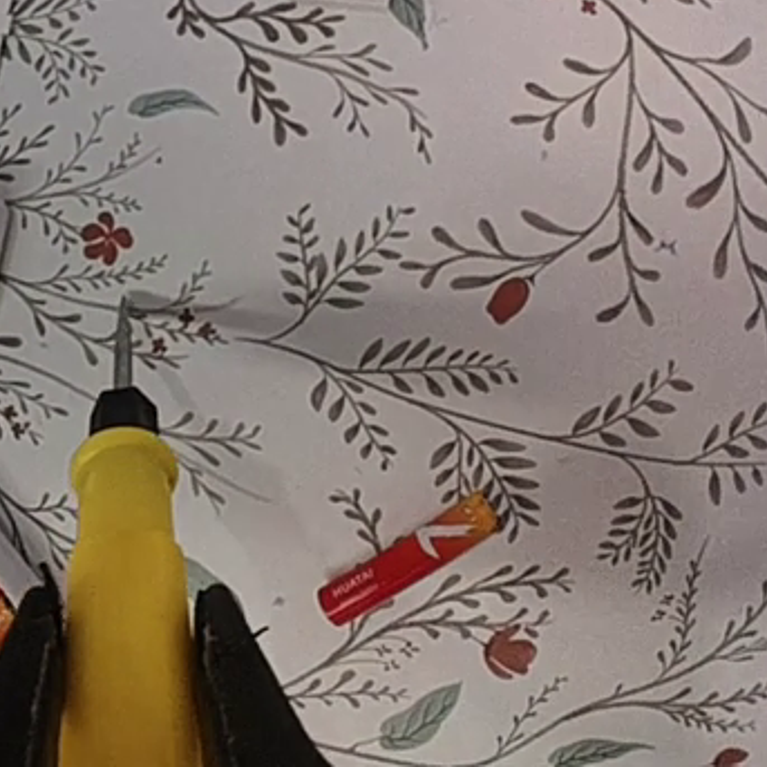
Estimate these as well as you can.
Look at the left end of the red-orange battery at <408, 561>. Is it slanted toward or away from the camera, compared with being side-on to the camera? Away.
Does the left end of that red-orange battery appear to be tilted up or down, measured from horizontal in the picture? Down.
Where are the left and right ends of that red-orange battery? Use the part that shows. <323, 611> and <490, 506>
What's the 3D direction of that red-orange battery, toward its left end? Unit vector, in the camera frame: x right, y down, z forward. [-0.80, 0.58, 0.14]
